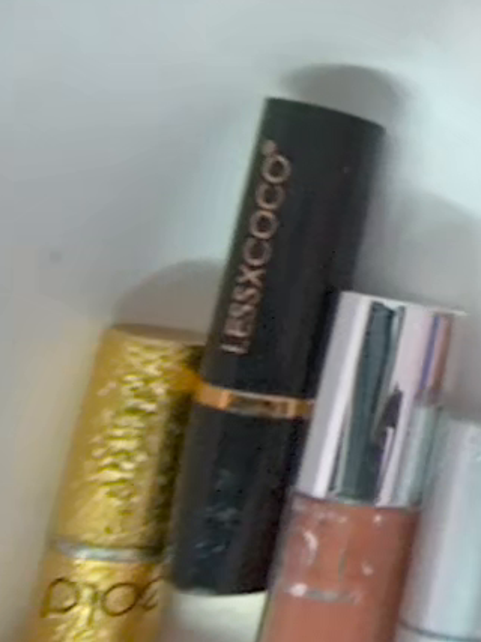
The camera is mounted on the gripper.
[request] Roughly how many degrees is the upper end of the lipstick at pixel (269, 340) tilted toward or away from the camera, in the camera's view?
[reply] toward by 8 degrees
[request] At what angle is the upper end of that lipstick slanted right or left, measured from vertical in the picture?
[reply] right by 13 degrees
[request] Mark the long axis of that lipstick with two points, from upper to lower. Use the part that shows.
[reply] (324, 107) and (209, 593)
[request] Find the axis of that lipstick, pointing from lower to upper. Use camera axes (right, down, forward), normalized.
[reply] (0.20, -0.97, -0.12)
